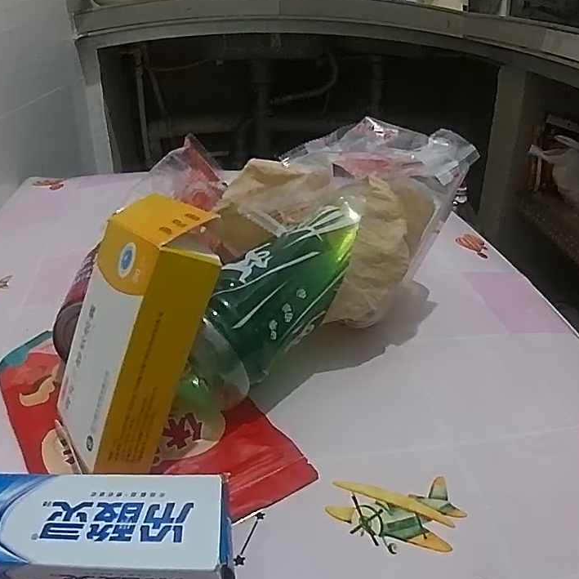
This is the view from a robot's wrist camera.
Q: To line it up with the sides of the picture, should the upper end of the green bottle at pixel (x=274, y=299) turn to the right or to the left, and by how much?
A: Turn it 38° left.
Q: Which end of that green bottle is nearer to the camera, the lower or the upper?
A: Lower.
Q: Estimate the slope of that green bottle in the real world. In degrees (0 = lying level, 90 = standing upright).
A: 19°.
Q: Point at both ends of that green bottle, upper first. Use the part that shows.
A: (x=349, y=205) and (x=201, y=395)
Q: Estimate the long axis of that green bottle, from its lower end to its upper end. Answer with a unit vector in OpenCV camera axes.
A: (0.51, -0.67, 0.53)
